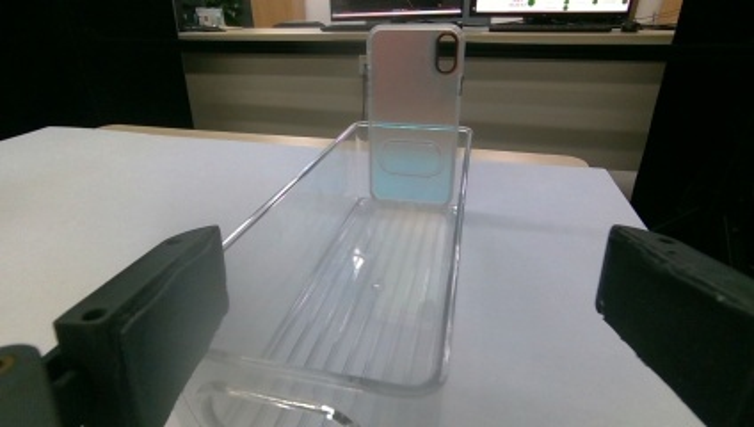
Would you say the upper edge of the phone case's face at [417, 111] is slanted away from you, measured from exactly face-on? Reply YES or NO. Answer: NO
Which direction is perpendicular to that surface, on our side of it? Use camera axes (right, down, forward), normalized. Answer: x=-0.21, y=0.46, z=-0.86
